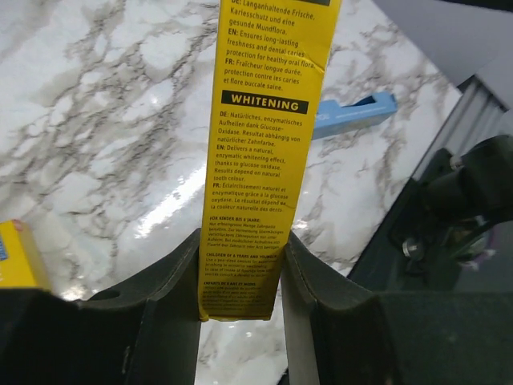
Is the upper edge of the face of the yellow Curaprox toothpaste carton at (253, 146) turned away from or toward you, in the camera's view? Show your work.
Normal (right, down, forward): (0.14, 0.40, -0.91)
Result: Toward.
